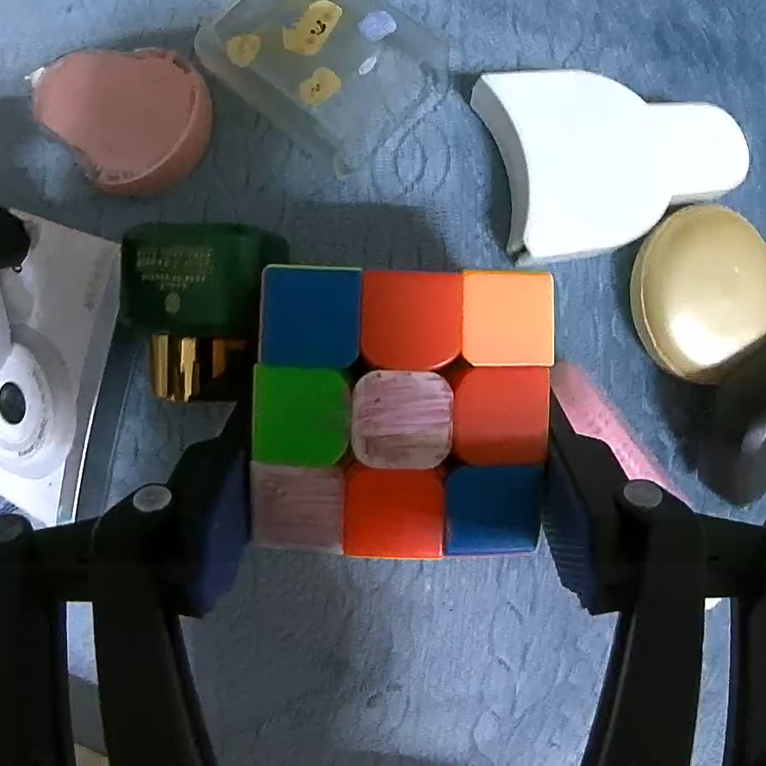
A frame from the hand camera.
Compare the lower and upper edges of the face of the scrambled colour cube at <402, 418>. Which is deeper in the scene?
the lower edge
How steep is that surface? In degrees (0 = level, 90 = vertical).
2°
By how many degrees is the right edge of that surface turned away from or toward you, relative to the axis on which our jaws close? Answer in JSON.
{"direction": "none", "degrees": 0}
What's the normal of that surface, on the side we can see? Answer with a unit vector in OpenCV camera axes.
x=-0.02, y=0.08, z=-1.00
